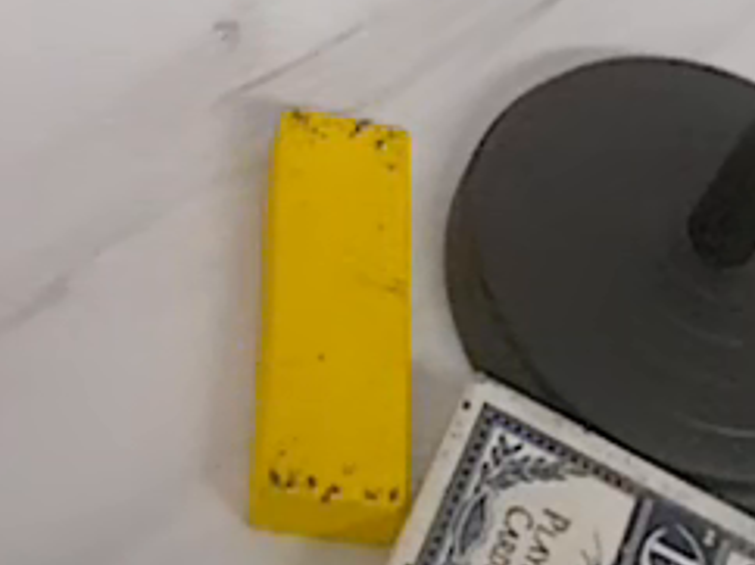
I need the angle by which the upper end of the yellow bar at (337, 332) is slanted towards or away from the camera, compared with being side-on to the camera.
away by 34 degrees

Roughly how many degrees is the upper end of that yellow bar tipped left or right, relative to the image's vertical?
right by 1 degree

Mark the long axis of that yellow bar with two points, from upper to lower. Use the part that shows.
(339, 114) and (335, 547)

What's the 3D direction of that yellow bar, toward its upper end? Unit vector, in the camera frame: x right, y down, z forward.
(0.00, -0.82, 0.58)

